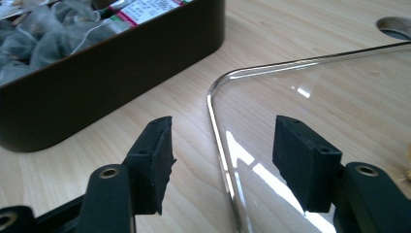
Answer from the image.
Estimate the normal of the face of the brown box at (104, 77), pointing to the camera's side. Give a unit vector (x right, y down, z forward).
(0.64, 0.60, -0.48)
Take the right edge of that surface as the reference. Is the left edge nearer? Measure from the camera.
yes
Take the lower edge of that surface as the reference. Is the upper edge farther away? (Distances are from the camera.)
no
